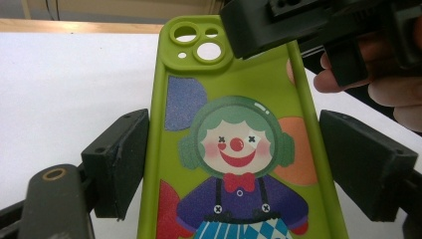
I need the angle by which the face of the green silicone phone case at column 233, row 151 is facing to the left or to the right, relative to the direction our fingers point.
0 degrees

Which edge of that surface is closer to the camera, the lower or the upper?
the lower edge

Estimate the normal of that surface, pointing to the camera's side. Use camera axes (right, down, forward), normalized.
(0.00, -0.37, -0.93)

